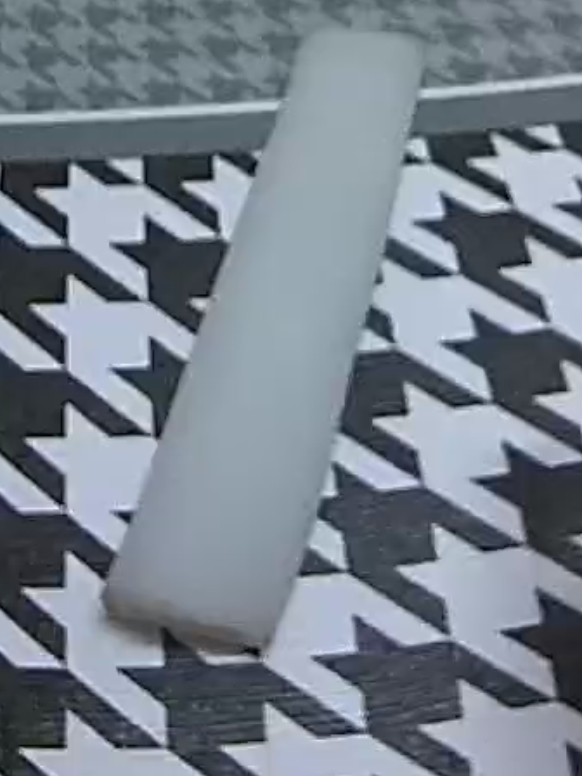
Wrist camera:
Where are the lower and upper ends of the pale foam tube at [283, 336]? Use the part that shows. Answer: [184, 638] and [370, 27]
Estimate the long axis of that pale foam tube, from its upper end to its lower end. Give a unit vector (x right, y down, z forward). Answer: [-0.24, 0.86, -0.44]
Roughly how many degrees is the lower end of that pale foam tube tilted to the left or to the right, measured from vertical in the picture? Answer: 17° left.
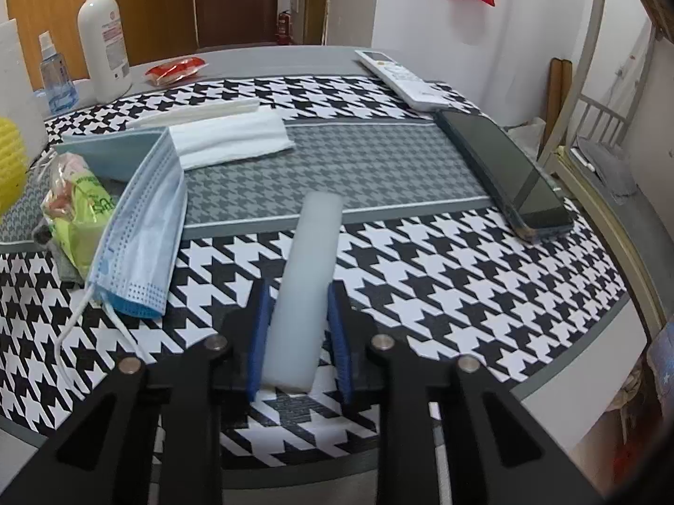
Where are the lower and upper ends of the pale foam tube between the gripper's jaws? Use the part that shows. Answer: [283, 390] and [324, 192]
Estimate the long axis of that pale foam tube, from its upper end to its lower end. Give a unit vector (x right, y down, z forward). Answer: [-0.11, 0.81, -0.58]
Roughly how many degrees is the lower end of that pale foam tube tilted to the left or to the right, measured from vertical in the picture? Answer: 12° left.
